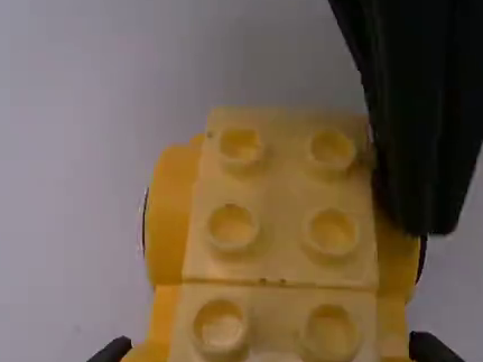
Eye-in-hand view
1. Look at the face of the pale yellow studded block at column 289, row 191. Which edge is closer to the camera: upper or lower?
the lower edge
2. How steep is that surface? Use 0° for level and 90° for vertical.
1 deg
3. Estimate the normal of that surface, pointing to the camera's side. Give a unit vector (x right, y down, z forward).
[-0.07, -0.55, -0.83]
